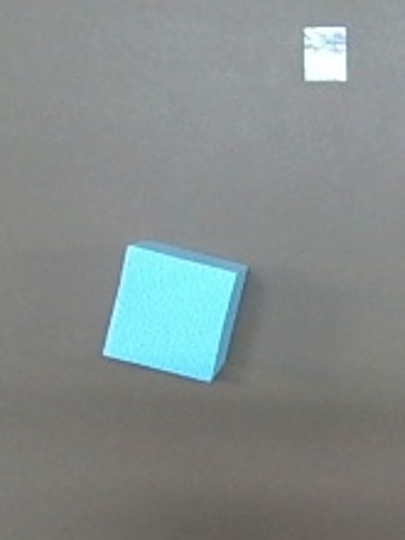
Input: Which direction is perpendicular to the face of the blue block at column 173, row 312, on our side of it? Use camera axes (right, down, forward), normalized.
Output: x=-0.15, y=0.09, z=-0.98
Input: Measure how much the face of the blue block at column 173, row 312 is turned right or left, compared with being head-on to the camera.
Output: 11° left
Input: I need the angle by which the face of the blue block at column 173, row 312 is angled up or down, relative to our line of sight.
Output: 8° down
